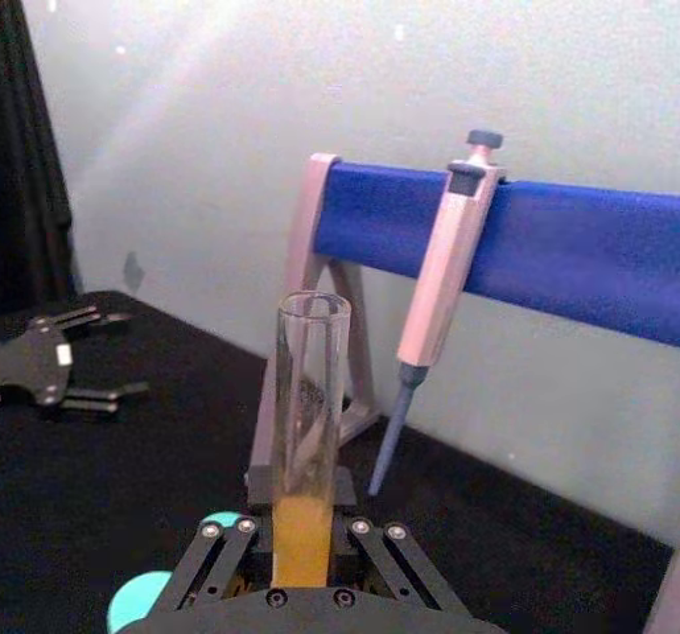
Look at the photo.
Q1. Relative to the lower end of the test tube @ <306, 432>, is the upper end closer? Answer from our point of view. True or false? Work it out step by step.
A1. Ends: upper <314, 292>; lower <298, 587>
Axis, lower to upper (right, down, forward): [0.07, -0.93, -0.35]
Result: True.

